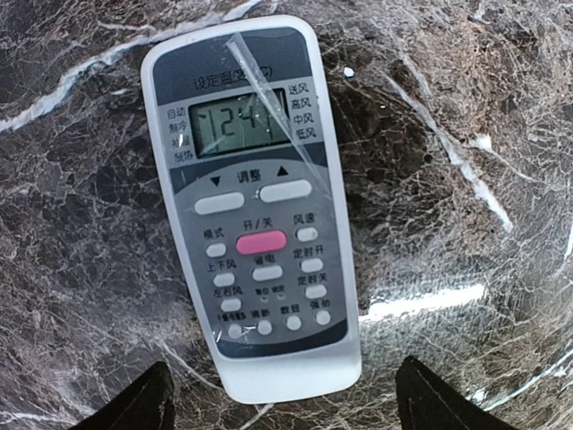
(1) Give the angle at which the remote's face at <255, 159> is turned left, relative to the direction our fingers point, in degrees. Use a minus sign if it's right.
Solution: -1
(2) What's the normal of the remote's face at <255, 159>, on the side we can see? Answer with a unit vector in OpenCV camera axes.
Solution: [0.03, 0.22, -0.97]
